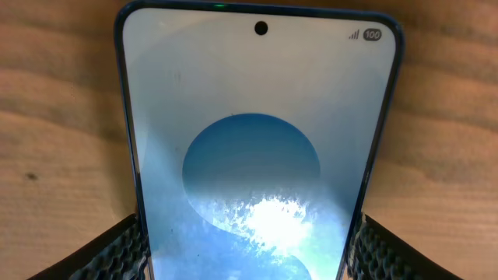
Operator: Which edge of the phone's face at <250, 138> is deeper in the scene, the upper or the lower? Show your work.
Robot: Normal (right, down, forward): x=-0.01, y=0.40, z=-0.92
Result: Lower.
